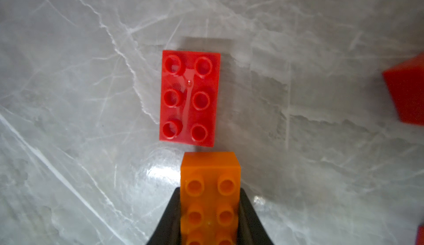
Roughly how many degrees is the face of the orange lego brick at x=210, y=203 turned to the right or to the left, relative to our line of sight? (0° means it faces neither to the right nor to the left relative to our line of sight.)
To the left by 2°
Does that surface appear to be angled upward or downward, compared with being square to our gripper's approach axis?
Upward
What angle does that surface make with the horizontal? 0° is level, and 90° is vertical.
5°
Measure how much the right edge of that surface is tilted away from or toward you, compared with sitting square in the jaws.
Toward me by 2°
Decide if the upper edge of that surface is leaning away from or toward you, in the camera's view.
Toward me
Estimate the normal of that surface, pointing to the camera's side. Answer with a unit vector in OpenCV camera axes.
x=-0.02, y=0.14, z=-0.99
